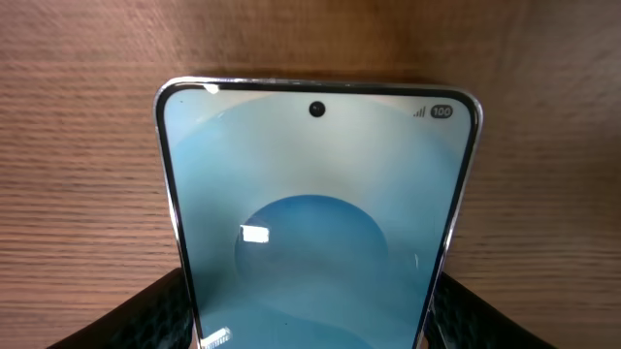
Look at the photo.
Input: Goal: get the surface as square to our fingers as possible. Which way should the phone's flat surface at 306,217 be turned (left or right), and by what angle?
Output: 0 degrees
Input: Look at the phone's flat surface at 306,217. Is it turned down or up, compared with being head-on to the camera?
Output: down
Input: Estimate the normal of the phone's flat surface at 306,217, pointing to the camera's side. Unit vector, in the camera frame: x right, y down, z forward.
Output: [-0.01, 0.40, -0.92]
